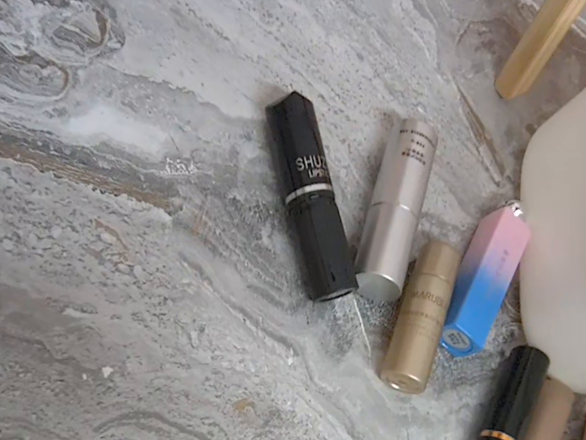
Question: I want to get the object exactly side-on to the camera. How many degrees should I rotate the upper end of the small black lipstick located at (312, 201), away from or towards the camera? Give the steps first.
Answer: Ends: upper (287, 93); lower (334, 298)
Axis, lower to upper (right, down, forward): [-0.24, -0.94, 0.23]
Result: turn it towards the camera by 15°

